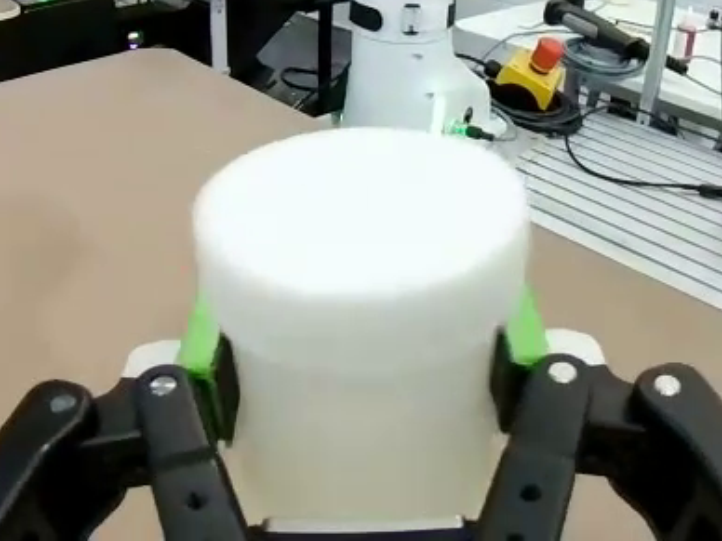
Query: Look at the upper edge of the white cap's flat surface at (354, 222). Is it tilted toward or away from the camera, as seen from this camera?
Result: Away.
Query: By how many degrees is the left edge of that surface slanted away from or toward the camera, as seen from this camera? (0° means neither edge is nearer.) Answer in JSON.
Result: {"direction": "away", "degrees": 3}
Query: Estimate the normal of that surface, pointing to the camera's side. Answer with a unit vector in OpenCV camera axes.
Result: [-0.02, -0.81, -0.59]
